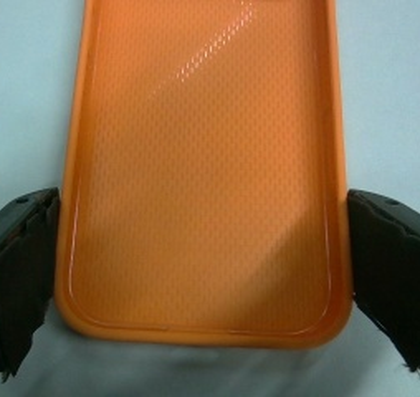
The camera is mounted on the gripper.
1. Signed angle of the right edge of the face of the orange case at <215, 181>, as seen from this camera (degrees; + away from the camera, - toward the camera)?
6
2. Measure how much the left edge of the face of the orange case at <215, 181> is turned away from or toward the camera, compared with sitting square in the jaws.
Away by 2 deg
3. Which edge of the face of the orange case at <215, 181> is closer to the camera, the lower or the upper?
Lower
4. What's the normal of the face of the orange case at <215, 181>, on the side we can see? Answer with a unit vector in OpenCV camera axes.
x=0.08, y=-0.22, z=-0.97
